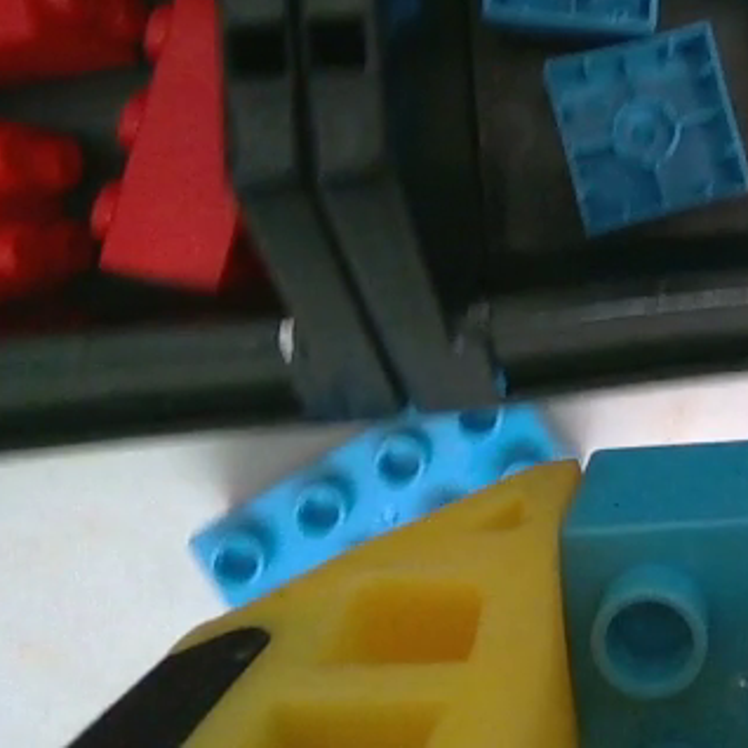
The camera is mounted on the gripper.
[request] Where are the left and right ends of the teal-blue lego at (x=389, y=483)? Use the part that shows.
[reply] (x=198, y=567) and (x=553, y=411)
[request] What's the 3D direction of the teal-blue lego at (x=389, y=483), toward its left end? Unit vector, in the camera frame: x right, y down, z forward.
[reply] (-0.90, 0.37, 0.25)
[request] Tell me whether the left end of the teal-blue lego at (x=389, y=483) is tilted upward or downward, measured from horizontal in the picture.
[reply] Down.
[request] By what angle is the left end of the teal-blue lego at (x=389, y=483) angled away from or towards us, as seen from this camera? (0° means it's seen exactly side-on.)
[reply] 16 degrees away.
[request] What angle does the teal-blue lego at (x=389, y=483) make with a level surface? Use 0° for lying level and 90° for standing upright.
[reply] 2 degrees.
